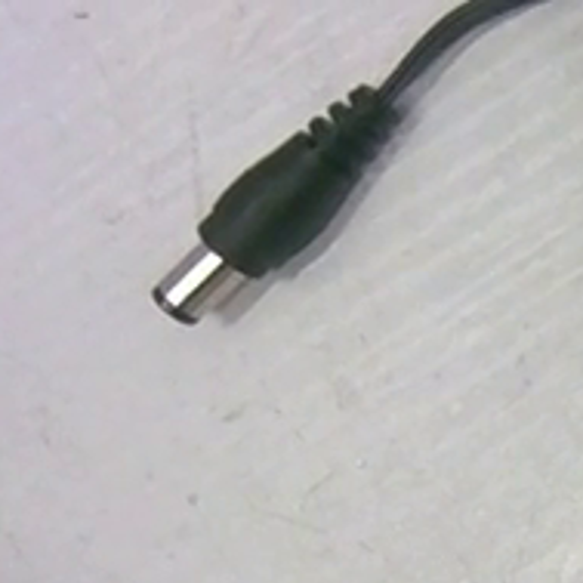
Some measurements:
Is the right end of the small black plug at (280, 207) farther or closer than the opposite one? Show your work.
Ends: right (388, 101); left (171, 317)
Axis, left to right (right, down, forward): [0.65, -0.70, -0.28]
Result: closer

